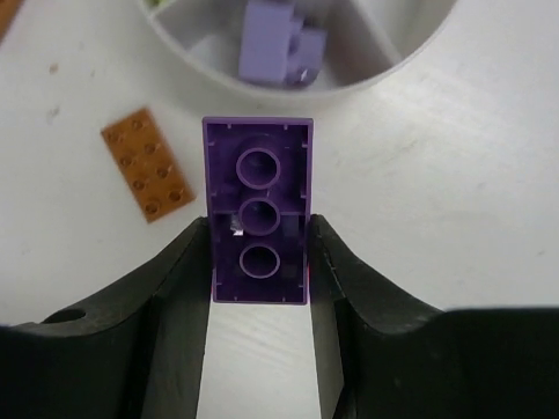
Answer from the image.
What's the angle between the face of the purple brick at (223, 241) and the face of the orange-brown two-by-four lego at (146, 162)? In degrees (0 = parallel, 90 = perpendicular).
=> 17 degrees.
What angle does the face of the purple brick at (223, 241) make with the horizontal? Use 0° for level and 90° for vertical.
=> 16 degrees.
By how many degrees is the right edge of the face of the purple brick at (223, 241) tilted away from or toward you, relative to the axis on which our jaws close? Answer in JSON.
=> {"direction": "toward", "degrees": 2}
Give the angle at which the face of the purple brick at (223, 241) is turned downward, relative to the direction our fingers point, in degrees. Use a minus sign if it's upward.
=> -31
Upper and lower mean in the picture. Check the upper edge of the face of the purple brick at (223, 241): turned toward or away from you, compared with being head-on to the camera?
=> Toward.
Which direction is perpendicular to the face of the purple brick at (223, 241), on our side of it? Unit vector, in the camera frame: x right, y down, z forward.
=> [-0.03, 0.40, -0.91]
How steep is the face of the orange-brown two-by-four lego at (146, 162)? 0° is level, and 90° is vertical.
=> 2 degrees.
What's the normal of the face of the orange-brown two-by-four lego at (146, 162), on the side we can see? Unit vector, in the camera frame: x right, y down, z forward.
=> [0.00, 0.11, -0.99]
